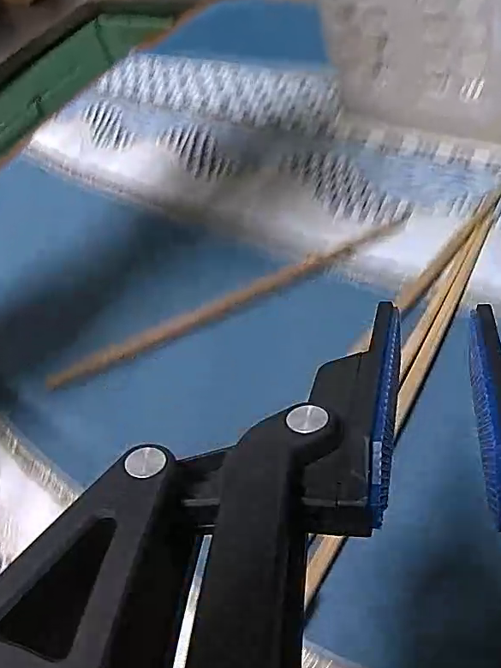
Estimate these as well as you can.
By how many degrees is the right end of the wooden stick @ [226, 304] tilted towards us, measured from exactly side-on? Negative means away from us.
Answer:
7
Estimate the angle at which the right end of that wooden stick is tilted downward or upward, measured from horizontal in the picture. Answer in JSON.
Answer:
{"direction": "up", "degrees": 25}
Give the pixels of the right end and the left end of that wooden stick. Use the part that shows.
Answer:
[408, 219] and [47, 385]
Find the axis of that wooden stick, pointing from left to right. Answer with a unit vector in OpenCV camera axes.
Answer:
[0.90, -0.43, -0.08]
